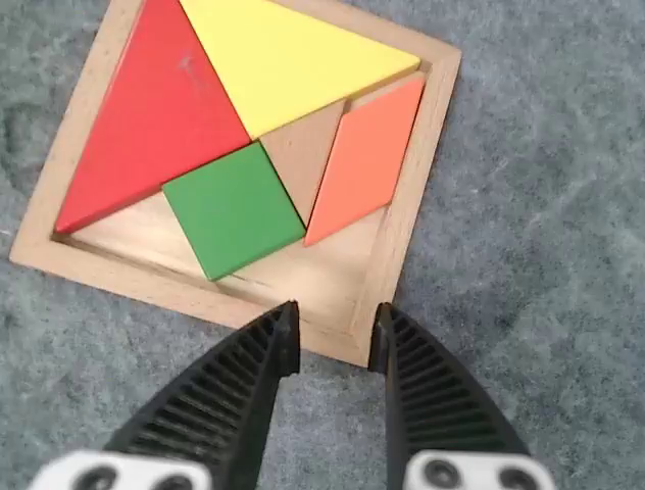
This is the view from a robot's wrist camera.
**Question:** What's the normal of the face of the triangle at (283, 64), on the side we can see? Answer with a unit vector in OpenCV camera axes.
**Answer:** (0.11, -0.05, -0.99)

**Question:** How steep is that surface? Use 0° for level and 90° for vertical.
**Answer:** 2 deg

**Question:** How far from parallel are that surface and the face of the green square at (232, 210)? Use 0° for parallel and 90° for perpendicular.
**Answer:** 3 deg

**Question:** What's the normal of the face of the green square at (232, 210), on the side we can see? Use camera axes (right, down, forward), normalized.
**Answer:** (0.11, -0.10, -0.99)

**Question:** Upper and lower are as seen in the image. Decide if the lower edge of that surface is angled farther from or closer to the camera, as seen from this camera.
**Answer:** closer

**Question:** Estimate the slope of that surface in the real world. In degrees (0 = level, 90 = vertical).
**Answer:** 0 deg

